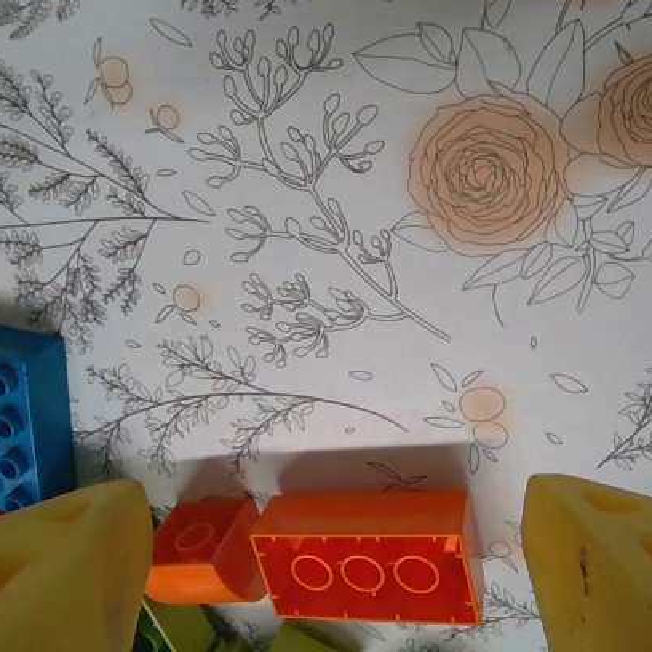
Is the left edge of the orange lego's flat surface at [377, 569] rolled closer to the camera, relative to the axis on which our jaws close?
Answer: no
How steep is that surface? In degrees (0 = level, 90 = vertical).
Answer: 2 degrees
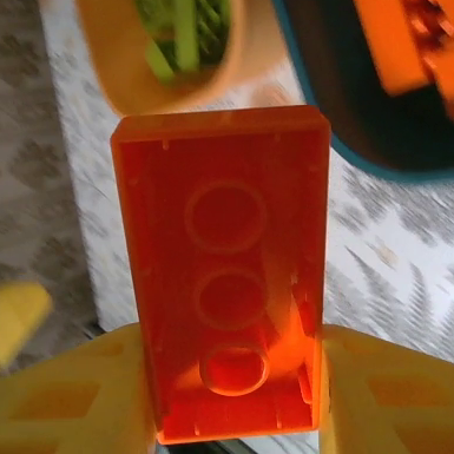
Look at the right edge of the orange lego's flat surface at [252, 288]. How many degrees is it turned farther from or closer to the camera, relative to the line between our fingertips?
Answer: 2 degrees farther
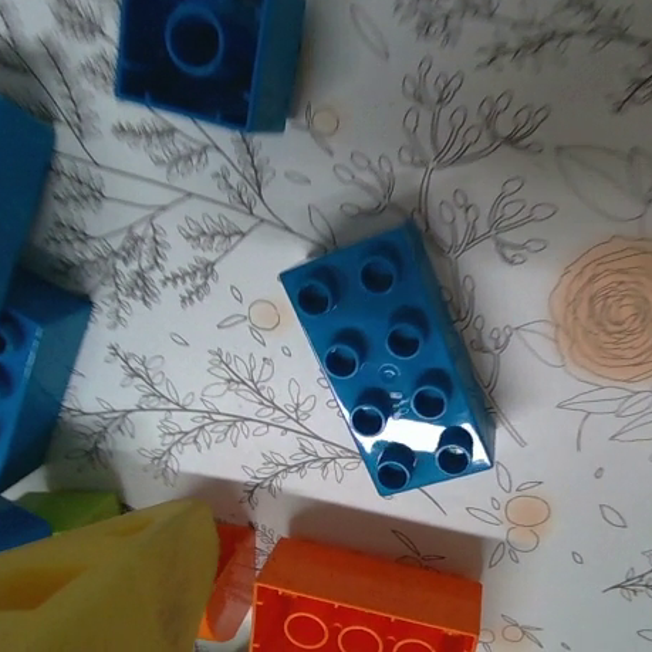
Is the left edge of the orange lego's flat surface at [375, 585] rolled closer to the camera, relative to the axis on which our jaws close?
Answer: yes
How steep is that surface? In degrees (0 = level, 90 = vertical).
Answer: 85 degrees
